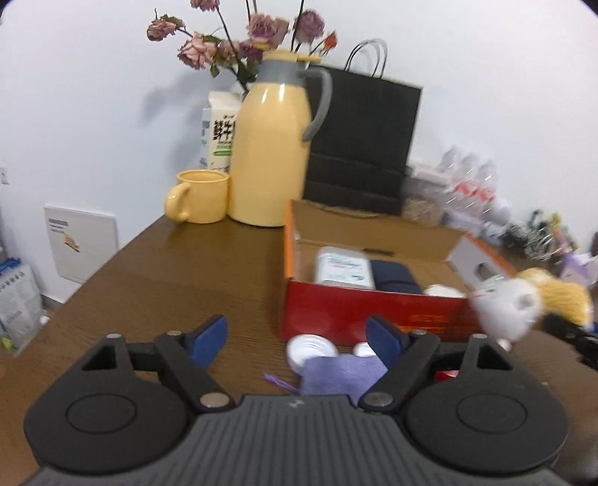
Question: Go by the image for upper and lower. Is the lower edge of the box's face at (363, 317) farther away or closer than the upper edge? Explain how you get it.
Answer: Normal (right, down, forward): x=0.02, y=0.47, z=-0.88
Result: farther away

